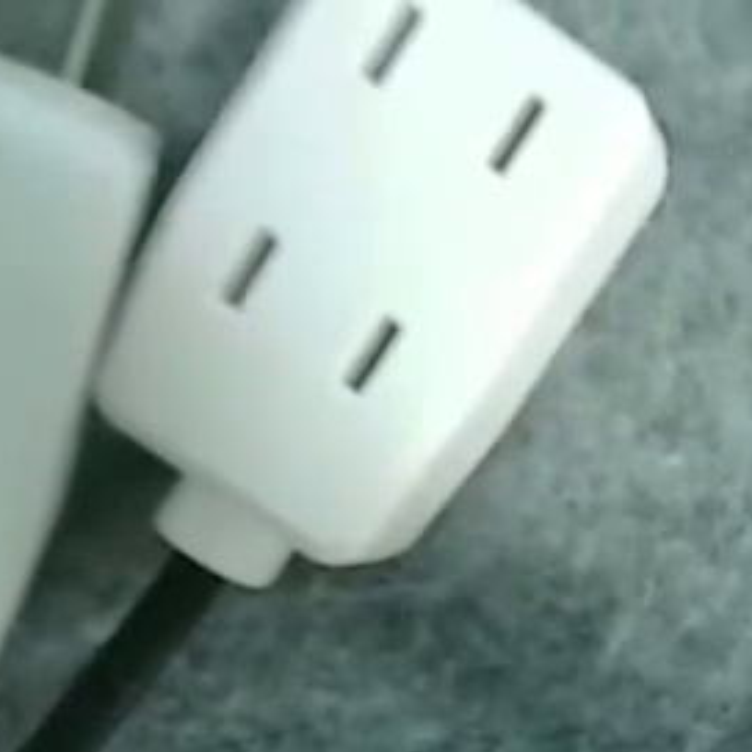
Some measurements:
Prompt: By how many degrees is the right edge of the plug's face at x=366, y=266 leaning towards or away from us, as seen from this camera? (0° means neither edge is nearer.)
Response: Towards by 15 deg.

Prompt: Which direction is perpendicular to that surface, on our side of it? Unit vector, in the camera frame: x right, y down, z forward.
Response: [-0.25, -0.03, -0.97]

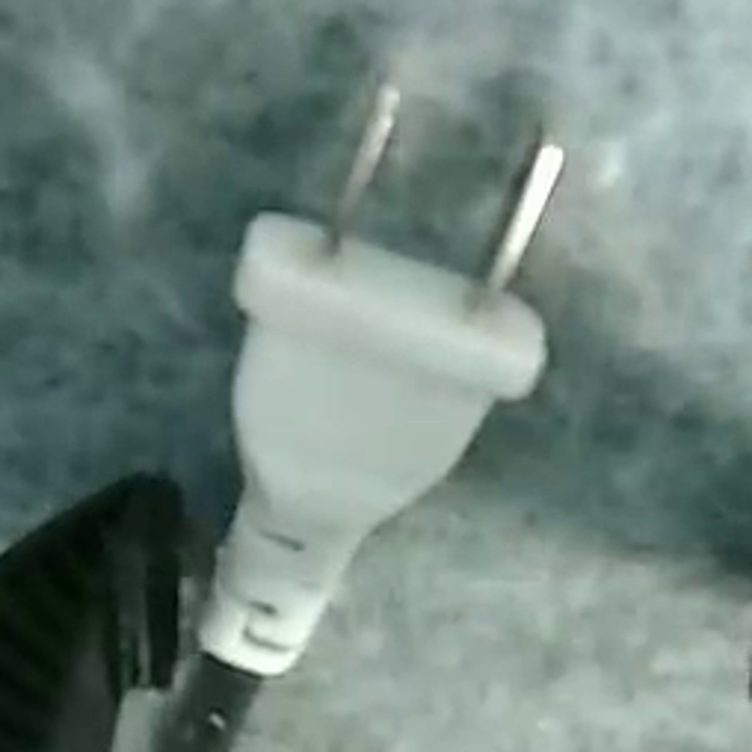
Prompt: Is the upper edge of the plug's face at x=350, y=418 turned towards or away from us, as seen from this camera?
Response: Towards.

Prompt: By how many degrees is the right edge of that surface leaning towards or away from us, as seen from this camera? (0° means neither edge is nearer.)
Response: Towards by 2 deg.

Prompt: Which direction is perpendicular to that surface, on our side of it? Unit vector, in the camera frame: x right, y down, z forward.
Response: [-0.02, 0.46, -0.89]

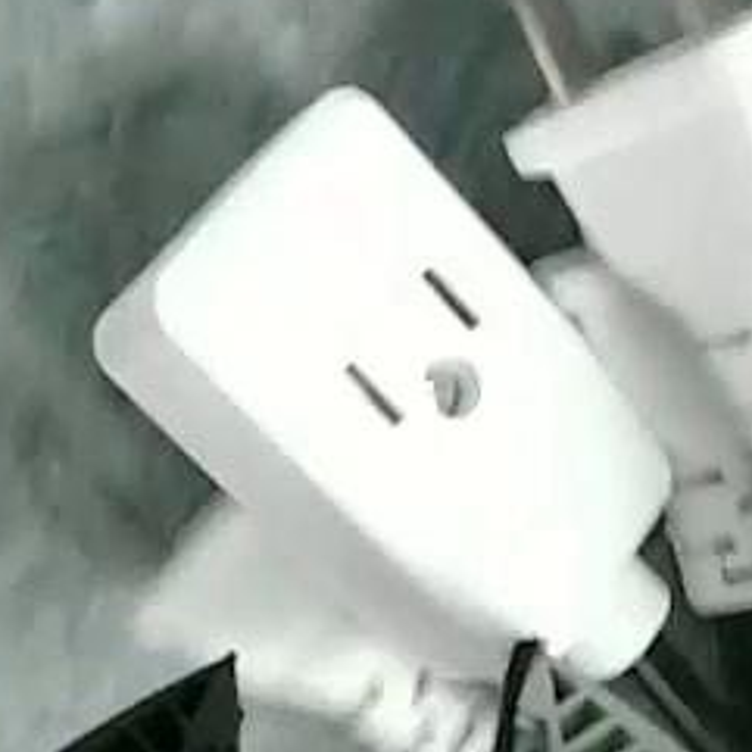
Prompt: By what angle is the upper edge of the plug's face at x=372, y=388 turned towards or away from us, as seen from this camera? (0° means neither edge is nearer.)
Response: Away by 3 deg.

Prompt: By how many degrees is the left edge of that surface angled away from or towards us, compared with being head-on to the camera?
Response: Towards by 27 deg.

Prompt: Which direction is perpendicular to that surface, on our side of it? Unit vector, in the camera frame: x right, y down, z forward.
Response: [0.46, -0.05, -0.89]

